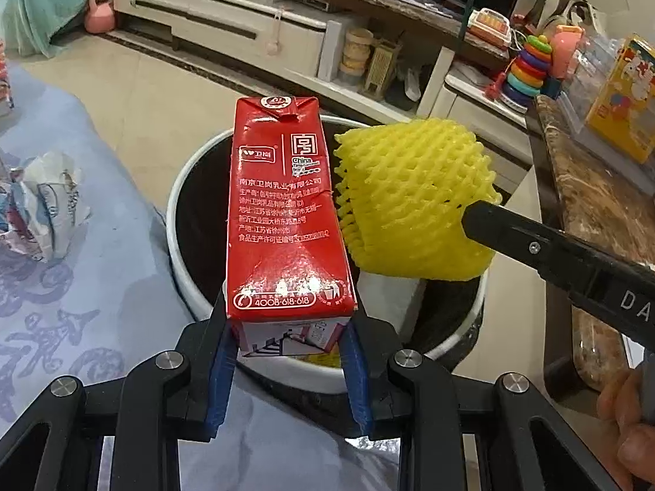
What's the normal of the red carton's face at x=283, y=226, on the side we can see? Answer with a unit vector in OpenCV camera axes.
x=0.17, y=-0.51, z=-0.85
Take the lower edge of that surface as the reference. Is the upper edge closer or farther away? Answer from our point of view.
farther away
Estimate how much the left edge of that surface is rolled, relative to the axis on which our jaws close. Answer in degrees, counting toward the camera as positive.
4
